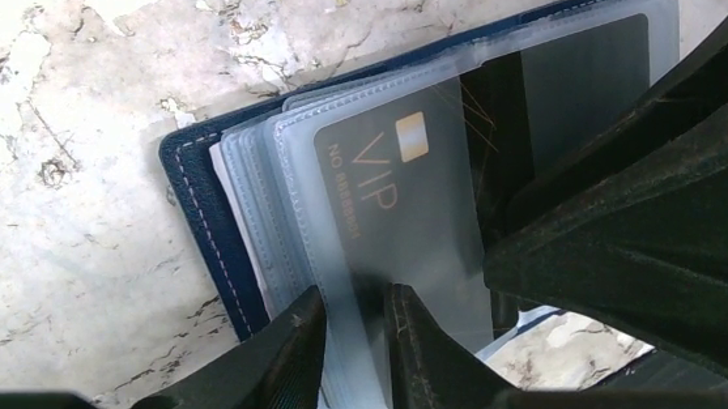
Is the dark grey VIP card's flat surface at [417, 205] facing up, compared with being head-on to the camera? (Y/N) N
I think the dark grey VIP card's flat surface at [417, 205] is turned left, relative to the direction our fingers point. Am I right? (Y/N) N
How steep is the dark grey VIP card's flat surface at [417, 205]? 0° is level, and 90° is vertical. 4 degrees.
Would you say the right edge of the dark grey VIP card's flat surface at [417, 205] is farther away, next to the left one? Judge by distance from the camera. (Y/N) Y
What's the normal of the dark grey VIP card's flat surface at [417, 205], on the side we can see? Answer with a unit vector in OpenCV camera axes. x=0.41, y=0.22, z=-0.89
